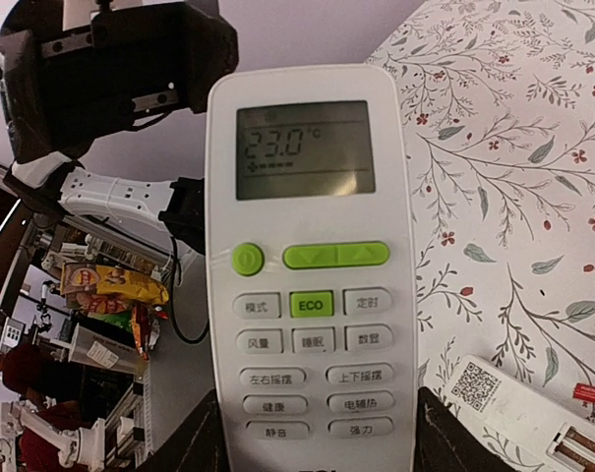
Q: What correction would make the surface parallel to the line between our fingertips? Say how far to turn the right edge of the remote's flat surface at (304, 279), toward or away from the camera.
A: Turn it away from the camera by 1°
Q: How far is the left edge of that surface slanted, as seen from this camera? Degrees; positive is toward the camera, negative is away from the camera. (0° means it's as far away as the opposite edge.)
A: -4
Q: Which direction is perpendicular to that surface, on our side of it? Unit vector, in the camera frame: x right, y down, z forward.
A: [-0.08, -0.06, -0.99]
